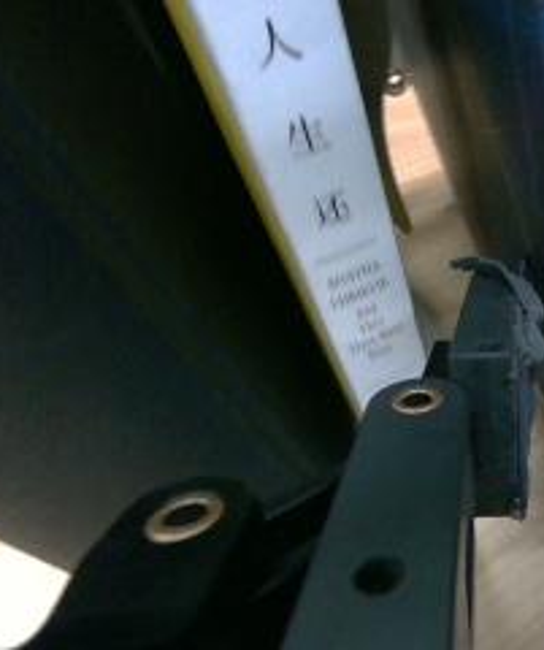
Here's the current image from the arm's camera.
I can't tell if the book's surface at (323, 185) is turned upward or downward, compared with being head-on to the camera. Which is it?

downward

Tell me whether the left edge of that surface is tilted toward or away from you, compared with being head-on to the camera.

toward me

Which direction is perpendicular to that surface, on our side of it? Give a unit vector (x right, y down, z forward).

(0.23, 0.59, -0.78)

